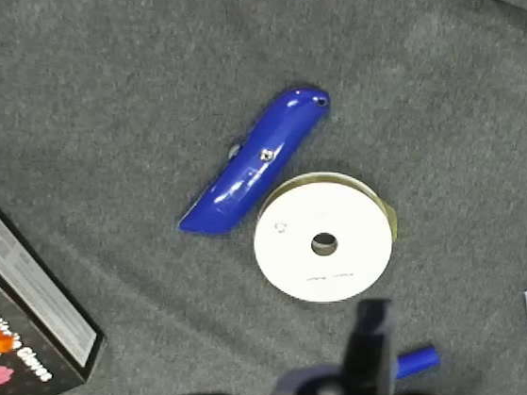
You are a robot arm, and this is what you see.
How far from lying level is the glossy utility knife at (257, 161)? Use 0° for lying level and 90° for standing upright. 1°
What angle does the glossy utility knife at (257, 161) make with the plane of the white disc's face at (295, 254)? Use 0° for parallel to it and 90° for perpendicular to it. 2°
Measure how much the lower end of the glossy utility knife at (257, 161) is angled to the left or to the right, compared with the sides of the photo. 37° left
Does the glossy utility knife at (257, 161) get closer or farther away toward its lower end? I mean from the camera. farther away
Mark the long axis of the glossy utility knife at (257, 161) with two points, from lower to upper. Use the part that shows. (197, 241) and (315, 83)
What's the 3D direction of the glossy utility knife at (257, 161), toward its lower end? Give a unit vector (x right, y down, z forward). [-0.56, 0.75, 0.34]
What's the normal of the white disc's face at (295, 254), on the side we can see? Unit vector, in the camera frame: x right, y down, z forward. [-0.07, 0.42, -0.91]
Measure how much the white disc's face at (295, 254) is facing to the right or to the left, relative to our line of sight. 2° left
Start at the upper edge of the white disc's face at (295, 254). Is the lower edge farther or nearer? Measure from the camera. farther
